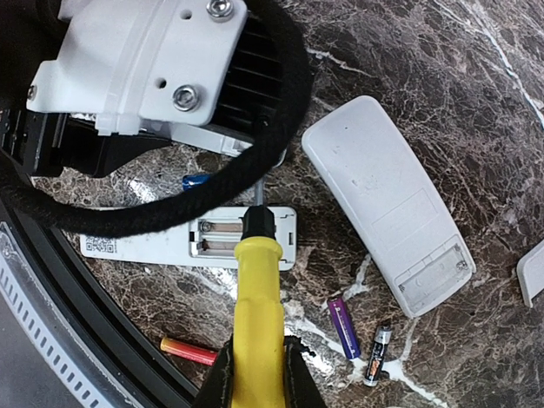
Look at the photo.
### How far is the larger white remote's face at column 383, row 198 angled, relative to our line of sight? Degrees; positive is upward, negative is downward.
3

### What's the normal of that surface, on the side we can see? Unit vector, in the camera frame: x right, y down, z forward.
x=-0.12, y=-0.03, z=-0.99

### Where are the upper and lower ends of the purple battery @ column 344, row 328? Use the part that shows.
column 333, row 298 and column 355, row 358

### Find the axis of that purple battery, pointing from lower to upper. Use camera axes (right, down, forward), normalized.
x=-0.37, y=-0.92, z=0.09

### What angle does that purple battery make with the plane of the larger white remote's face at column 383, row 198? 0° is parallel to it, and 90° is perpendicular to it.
1°

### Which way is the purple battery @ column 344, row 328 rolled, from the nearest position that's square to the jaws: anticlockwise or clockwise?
anticlockwise

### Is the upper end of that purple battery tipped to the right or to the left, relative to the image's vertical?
to the left

